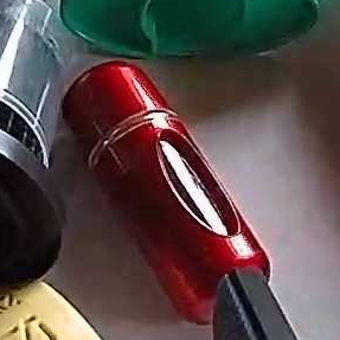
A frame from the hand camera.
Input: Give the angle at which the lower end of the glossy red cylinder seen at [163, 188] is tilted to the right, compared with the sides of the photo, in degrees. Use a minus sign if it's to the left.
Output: 30
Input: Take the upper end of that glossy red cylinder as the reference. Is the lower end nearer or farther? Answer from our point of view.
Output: nearer
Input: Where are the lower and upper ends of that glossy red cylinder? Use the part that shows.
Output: [232, 308] and [92, 68]
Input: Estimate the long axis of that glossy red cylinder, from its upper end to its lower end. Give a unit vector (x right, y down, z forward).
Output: [0.48, 0.80, -0.35]
